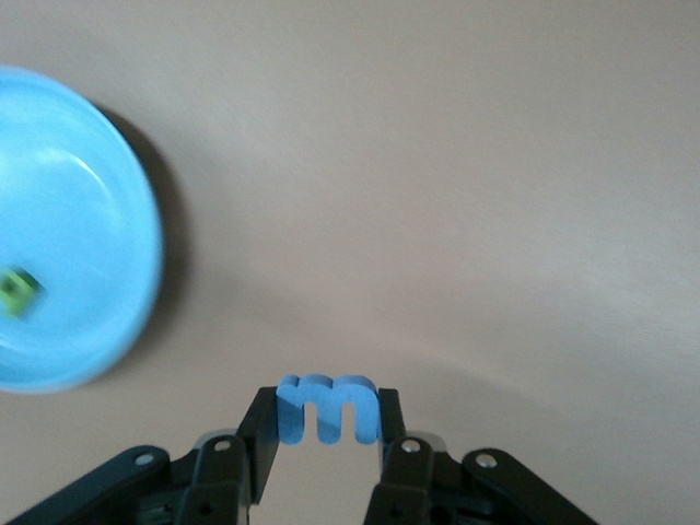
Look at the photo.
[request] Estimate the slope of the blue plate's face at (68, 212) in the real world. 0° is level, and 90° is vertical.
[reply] 1 degree.
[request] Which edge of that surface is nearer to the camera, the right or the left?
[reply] Right.
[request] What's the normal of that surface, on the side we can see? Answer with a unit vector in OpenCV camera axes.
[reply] (-0.12, 0.09, -0.99)
